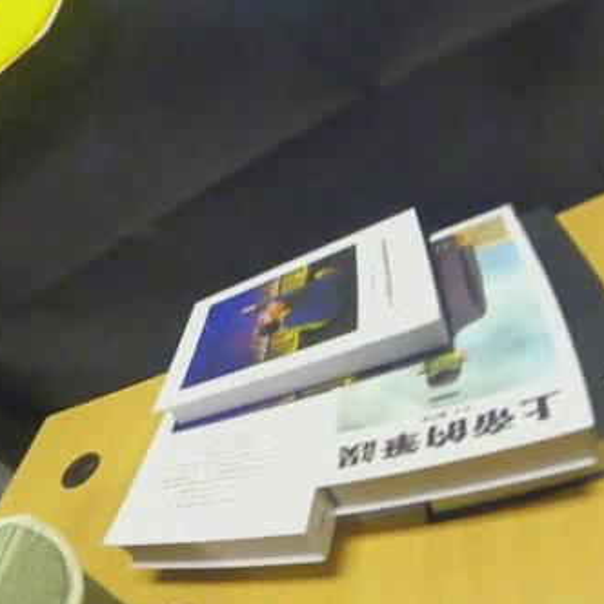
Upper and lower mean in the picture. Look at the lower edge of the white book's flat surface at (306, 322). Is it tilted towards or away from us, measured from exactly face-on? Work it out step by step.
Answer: Normal (right, down, forward): (-0.49, -0.73, -0.47)
Result: Towards
